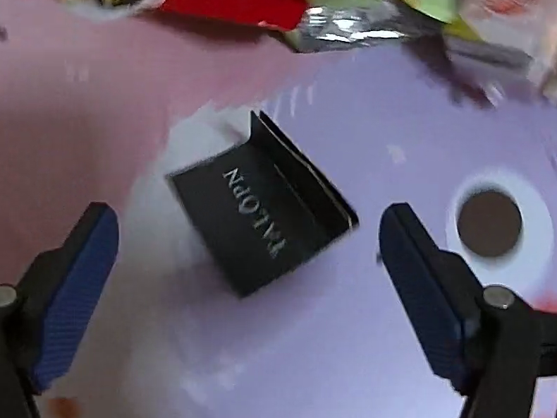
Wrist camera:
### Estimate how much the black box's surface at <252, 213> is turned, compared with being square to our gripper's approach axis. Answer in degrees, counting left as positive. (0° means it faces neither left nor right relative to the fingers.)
11

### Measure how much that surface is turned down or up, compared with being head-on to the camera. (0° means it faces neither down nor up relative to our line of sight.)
up by 12°

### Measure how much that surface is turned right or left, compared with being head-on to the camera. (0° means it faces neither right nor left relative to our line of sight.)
left by 7°

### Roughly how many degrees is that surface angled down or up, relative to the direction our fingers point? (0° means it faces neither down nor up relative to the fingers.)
up by 43°

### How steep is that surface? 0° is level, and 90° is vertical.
9°

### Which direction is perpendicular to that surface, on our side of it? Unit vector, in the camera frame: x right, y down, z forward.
x=-0.07, y=-0.22, z=-0.97

